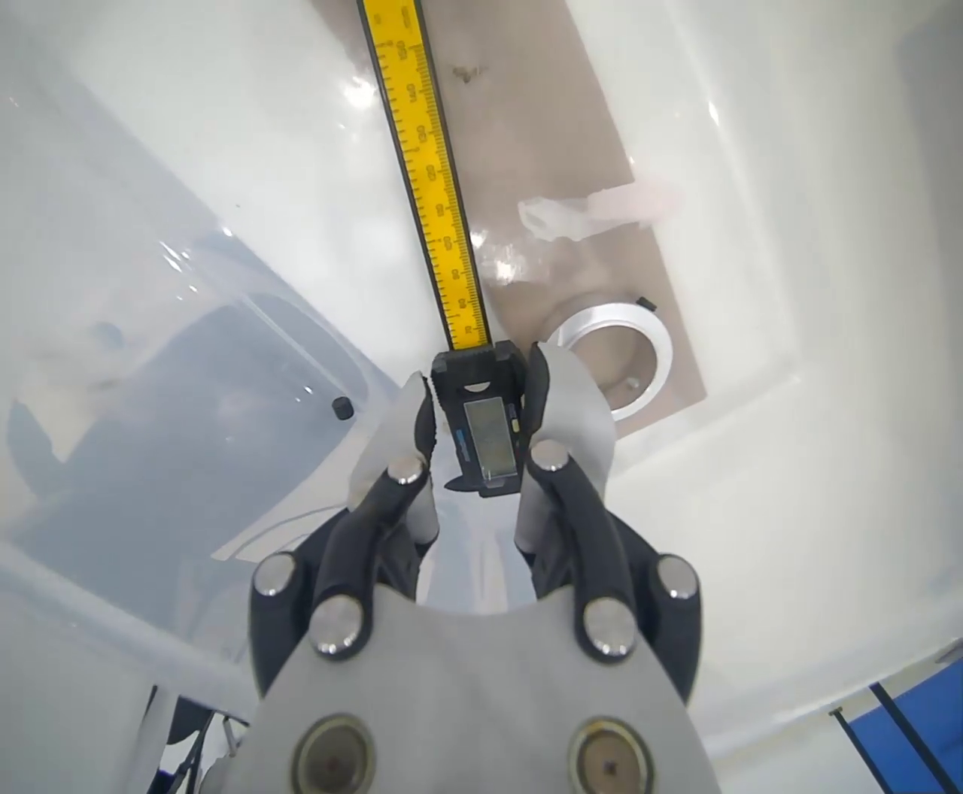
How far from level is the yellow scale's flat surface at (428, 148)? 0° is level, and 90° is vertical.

1°

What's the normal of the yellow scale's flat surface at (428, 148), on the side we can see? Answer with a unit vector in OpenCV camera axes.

(0.05, 0.51, -0.86)

